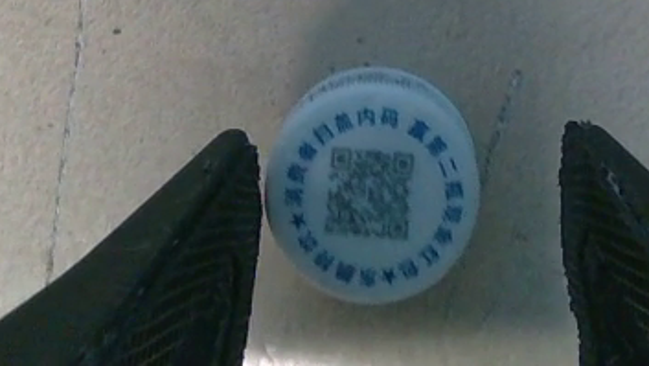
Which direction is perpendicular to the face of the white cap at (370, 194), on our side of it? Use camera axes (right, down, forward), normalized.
(-0.09, 0.27, -0.96)

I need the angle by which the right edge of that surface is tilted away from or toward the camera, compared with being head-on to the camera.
2° toward the camera.

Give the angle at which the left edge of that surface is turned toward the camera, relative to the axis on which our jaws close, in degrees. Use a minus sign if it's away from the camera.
2

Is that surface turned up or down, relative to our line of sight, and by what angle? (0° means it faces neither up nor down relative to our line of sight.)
16° down.

